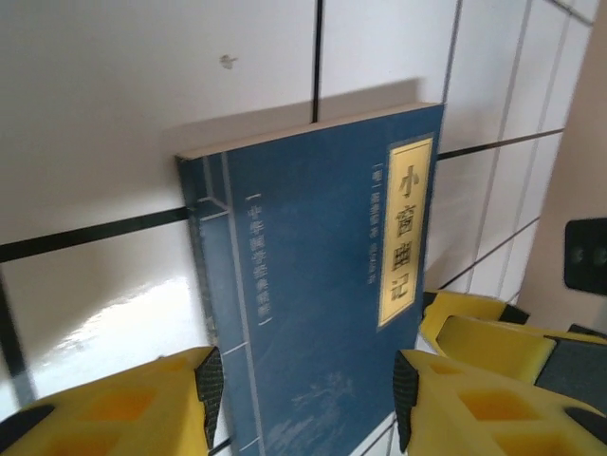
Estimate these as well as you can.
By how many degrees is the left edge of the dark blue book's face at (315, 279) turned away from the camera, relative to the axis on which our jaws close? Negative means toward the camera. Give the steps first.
Normal (right, down, forward): (0.67, 0.29, -0.69)
Line between the fingertips: (1.00, 0.00, 0.00)
Result: -42
